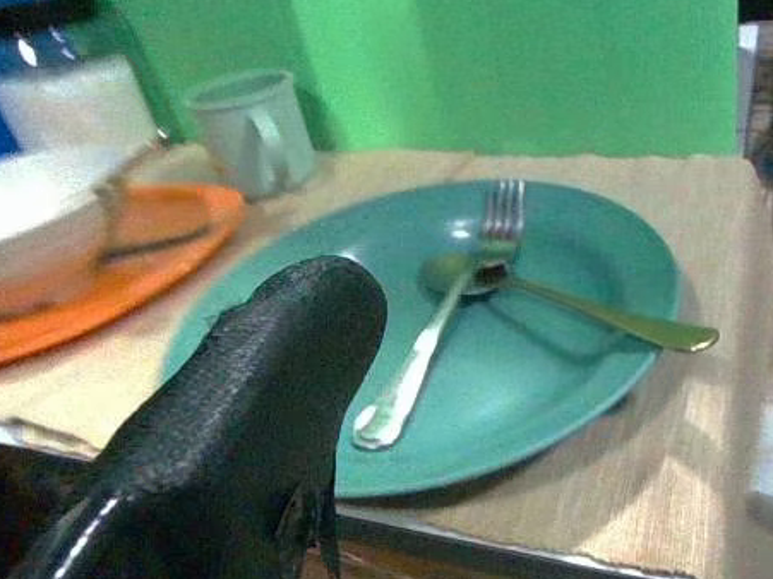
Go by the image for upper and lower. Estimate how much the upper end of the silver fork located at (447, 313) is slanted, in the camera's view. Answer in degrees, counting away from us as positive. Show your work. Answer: Ends: upper (528, 185); lower (362, 448)
Axis, lower to upper (right, down, forward): [0.46, -0.62, 0.64]
Result: 43
